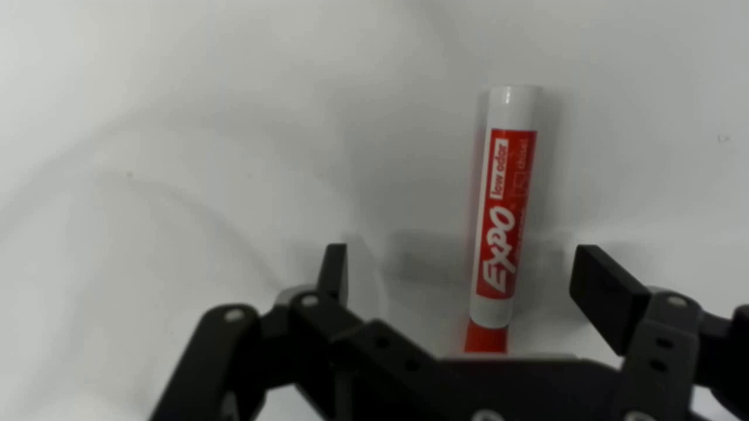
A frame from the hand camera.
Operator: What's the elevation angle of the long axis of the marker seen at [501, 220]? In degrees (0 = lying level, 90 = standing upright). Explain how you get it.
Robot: Ends: upper [518, 85]; lower [485, 355]
Axis, lower to upper (right, down, forward): (0.04, -0.96, -0.27)
Up: (-0.02, 0.25, -0.97)
Result: 1°
